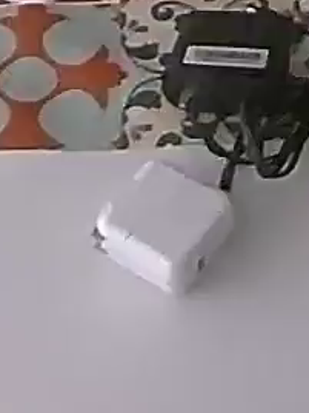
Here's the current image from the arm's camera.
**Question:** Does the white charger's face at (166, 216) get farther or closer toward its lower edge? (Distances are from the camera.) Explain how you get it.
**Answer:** Normal (right, down, forward): x=-0.05, y=-0.51, z=-0.86
Result: closer

